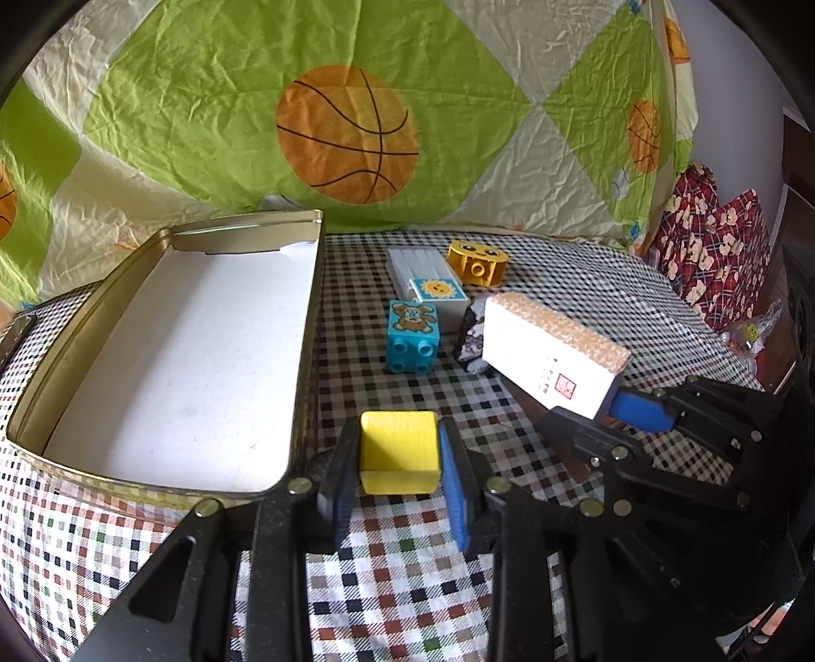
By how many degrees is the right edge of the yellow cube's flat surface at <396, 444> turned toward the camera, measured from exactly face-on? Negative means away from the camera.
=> -1
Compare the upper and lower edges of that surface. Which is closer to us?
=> lower
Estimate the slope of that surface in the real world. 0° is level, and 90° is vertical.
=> 19°
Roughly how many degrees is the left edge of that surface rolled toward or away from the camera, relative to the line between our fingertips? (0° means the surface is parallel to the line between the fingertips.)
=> 0°
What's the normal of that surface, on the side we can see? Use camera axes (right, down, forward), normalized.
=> (0.05, -0.55, -0.83)
